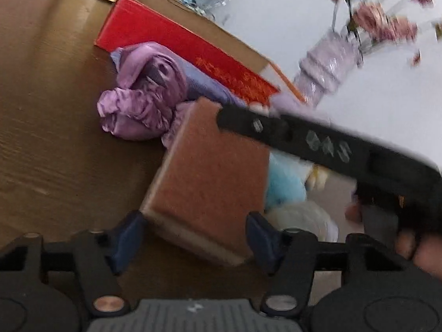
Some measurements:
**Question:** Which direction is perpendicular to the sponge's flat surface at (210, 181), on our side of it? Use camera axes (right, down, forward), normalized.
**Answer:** [0.54, -0.40, -0.74]

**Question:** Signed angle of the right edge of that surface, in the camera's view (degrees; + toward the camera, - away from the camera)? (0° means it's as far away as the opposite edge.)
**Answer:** -33

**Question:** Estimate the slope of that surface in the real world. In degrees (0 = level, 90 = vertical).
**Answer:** 23°

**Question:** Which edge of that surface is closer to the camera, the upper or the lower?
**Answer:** lower

